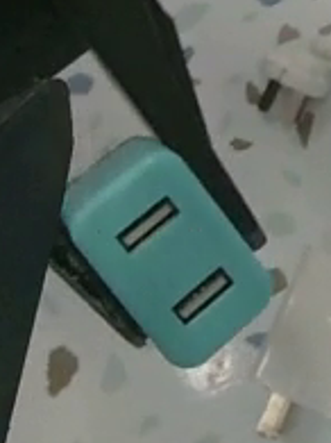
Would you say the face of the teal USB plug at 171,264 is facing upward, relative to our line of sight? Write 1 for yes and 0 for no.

0

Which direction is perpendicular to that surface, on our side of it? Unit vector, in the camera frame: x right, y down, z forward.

(0.19, 0.19, -0.96)

